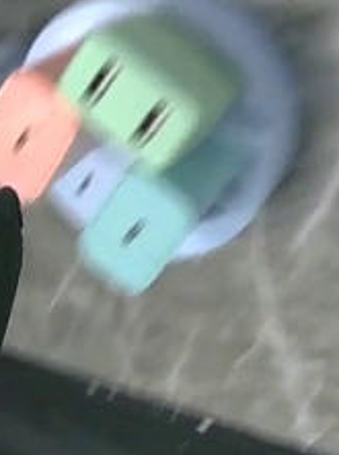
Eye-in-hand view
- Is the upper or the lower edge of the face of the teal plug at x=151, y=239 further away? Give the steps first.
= Normal (right, down, forward): (-0.38, 0.45, -0.81)
Result: Lower.
